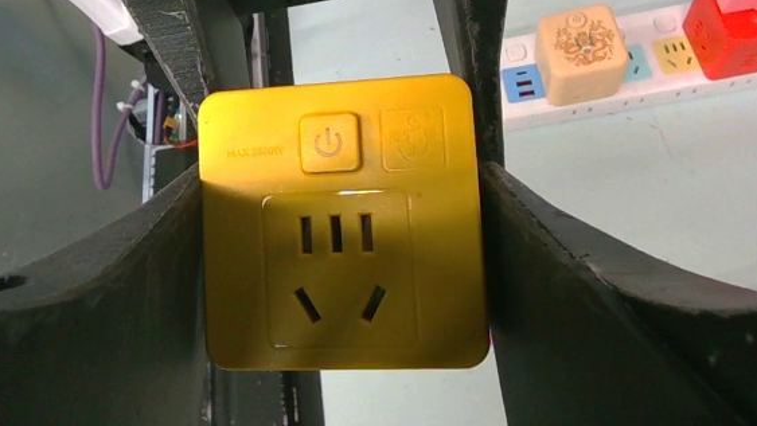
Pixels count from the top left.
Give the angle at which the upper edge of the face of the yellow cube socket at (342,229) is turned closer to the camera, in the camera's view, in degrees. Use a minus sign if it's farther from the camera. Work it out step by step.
Normal (right, down, forward): (-0.08, 0.05, -1.00)
Result: 5
